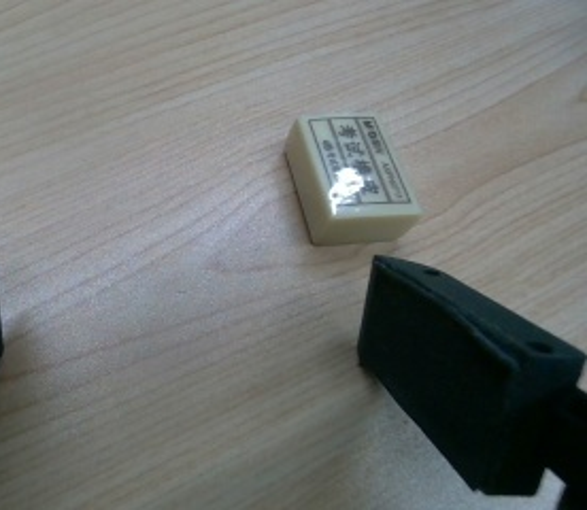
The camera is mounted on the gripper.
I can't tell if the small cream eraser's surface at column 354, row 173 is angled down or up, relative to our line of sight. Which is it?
up
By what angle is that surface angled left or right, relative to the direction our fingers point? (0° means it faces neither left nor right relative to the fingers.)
3 deg left
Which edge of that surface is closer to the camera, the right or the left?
the left edge
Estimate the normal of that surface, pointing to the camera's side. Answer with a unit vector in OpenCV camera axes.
[0.25, -0.45, -0.86]
